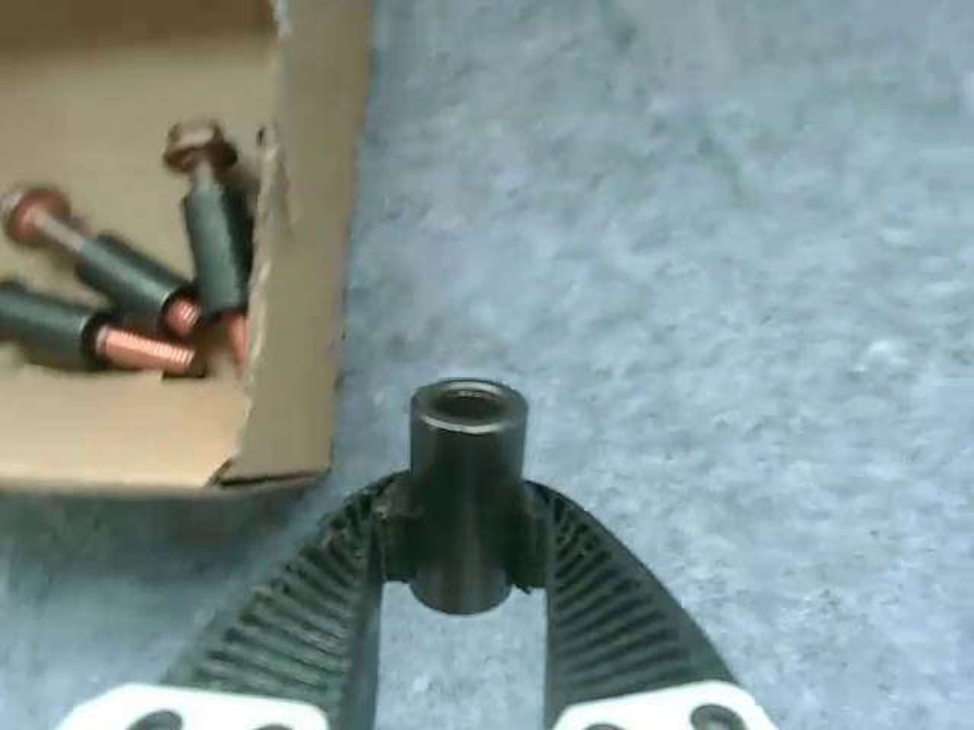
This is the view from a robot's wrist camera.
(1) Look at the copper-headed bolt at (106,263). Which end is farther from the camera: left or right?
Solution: Left.
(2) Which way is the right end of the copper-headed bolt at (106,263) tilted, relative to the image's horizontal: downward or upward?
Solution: Down.
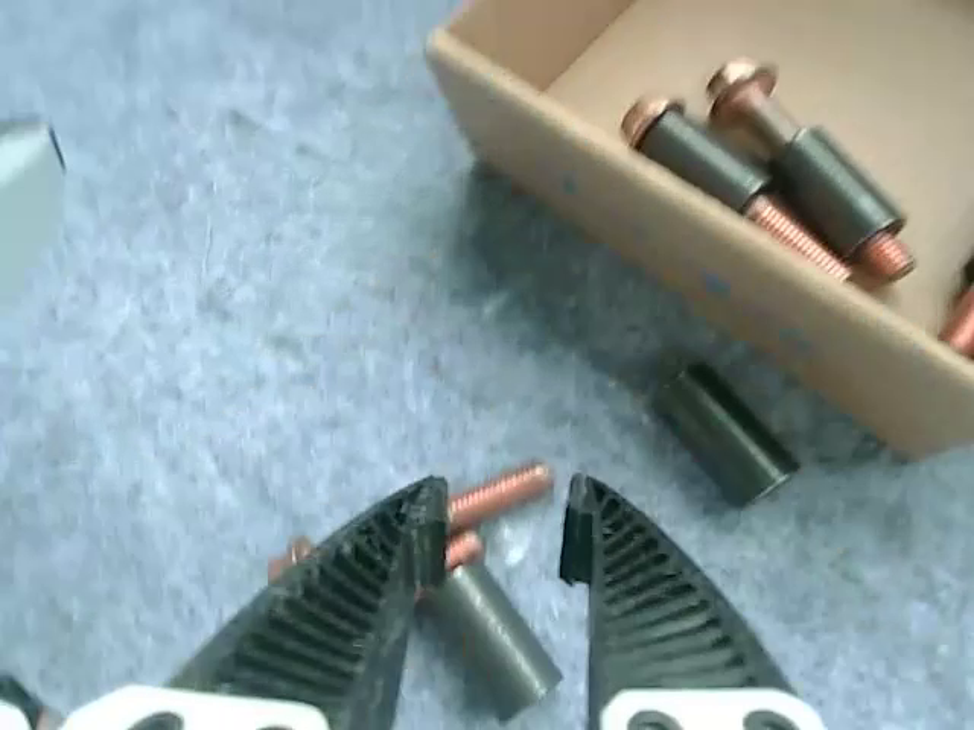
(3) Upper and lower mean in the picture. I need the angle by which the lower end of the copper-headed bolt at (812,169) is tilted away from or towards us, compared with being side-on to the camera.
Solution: Towards by 23°.
